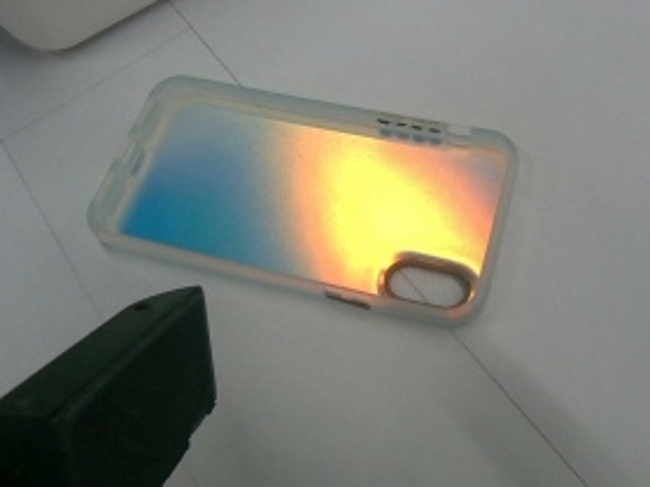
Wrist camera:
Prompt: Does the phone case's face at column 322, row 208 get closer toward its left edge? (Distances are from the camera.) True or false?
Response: False.

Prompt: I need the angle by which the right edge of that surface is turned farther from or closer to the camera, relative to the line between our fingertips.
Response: 4 deg closer to the camera.

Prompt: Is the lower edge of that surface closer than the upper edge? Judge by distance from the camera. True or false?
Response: True.

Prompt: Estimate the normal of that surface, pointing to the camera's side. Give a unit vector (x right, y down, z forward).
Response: [-0.21, -0.41, -0.89]

